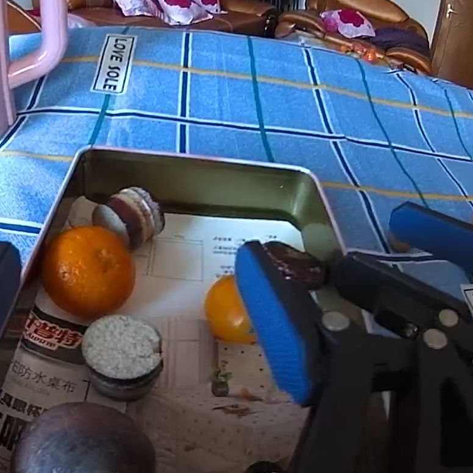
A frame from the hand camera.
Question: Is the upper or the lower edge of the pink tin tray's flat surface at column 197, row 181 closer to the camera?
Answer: upper

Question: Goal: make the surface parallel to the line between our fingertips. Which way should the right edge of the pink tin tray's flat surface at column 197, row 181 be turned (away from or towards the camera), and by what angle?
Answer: turn it away from the camera by 9 degrees

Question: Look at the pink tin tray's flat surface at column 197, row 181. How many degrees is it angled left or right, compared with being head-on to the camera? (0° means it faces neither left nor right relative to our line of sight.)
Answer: 0 degrees

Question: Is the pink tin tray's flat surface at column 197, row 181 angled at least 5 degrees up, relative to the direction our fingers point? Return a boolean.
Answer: false

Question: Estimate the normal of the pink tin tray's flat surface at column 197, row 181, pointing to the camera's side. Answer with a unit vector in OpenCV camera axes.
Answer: (0.07, 0.75, -0.66)

